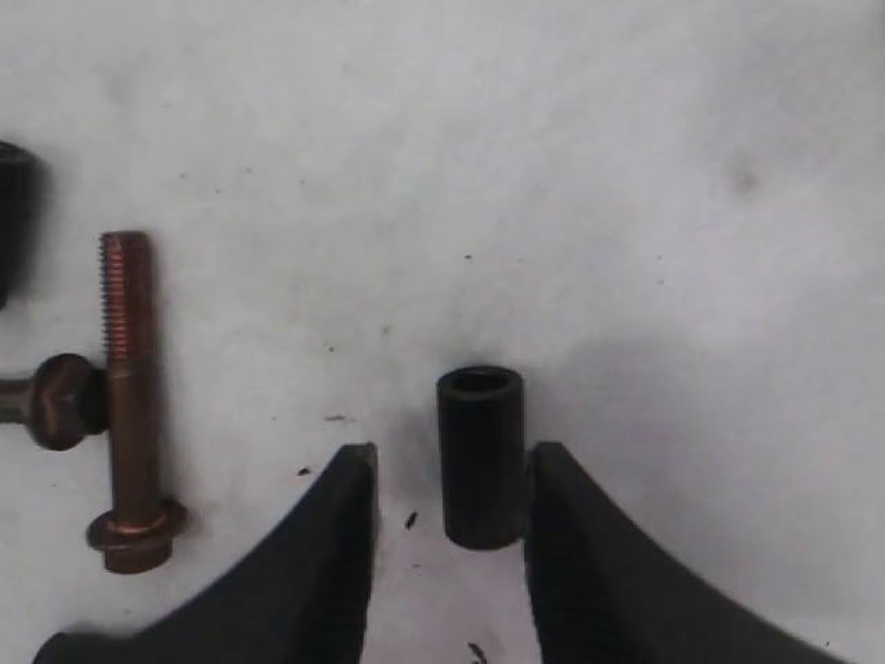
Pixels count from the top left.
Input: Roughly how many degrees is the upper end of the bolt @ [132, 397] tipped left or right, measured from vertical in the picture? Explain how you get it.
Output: Ends: upper [125, 231]; lower [139, 572]
Result: Left by 2 degrees.
